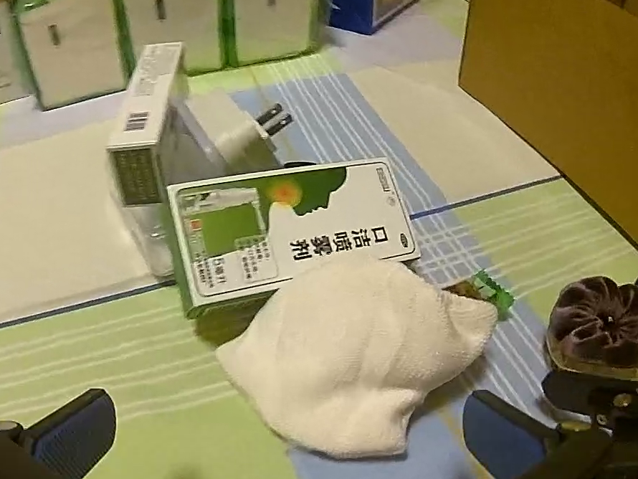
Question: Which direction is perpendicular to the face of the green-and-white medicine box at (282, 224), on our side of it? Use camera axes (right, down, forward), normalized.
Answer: (0.34, -0.31, -0.89)

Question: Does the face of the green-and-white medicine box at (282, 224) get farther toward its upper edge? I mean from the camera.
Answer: Yes.

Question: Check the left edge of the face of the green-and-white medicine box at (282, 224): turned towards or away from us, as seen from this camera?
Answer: Towards.

